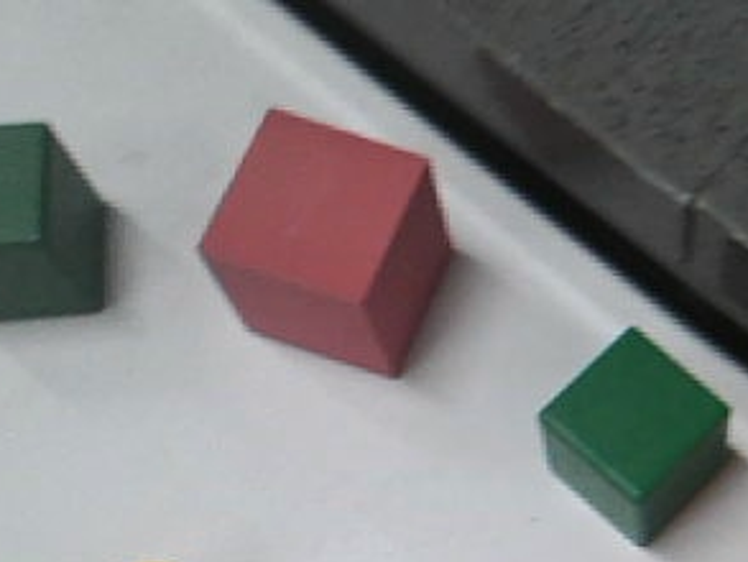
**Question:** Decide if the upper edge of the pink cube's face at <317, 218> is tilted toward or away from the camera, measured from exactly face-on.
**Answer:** Away from the camera.

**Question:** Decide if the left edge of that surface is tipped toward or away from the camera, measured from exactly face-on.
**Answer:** Away from the camera.

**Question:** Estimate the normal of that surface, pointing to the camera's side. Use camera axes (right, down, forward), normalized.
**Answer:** (-0.21, -0.46, -0.86)

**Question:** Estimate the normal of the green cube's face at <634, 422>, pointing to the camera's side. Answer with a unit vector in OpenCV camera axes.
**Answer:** (-0.18, -0.49, -0.85)

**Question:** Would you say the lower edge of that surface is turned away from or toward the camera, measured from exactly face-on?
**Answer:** Toward the camera.

